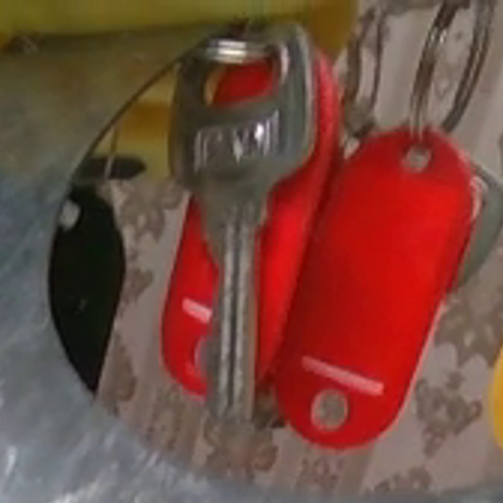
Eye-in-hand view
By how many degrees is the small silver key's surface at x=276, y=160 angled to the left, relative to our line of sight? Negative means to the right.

24

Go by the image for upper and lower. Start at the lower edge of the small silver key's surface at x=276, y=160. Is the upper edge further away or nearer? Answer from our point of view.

Further away.

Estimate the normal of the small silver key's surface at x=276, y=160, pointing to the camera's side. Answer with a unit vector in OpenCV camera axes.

x=-0.42, y=-0.18, z=-0.89

